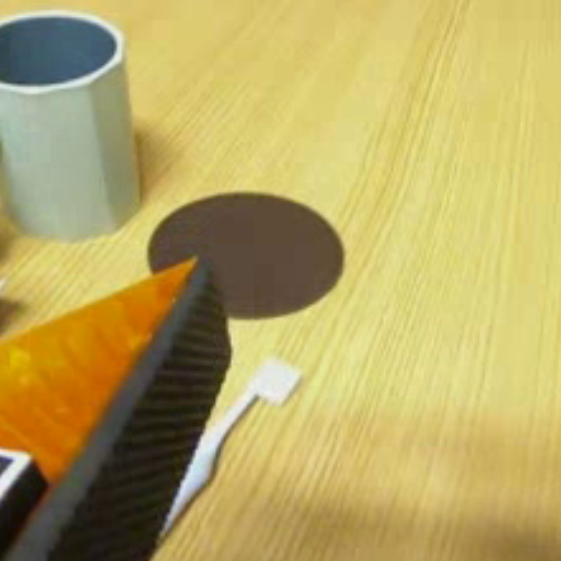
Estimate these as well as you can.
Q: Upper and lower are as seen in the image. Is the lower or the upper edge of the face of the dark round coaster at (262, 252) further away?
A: Upper
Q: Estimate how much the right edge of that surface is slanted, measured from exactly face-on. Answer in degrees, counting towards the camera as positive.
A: 2
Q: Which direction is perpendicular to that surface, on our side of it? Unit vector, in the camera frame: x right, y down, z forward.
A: [-0.02, -0.66, -0.75]
